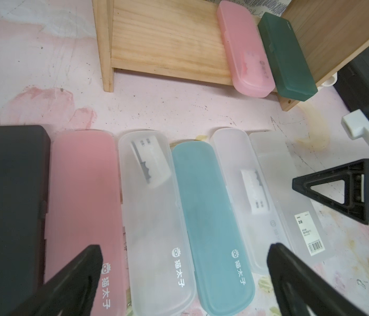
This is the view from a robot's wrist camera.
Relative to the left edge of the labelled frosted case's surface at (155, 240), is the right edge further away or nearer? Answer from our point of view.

further away

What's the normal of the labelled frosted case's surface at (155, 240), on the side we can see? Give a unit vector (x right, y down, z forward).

[0.38, -0.41, -0.83]

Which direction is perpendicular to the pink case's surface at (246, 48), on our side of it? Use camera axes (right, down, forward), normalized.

[0.29, -0.38, -0.88]

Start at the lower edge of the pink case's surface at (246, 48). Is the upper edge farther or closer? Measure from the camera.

farther

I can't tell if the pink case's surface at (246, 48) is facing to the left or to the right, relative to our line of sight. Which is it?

right

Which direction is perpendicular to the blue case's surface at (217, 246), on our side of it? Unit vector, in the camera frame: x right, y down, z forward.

[0.30, -0.42, -0.86]

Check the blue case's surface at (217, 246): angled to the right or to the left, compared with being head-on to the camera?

right

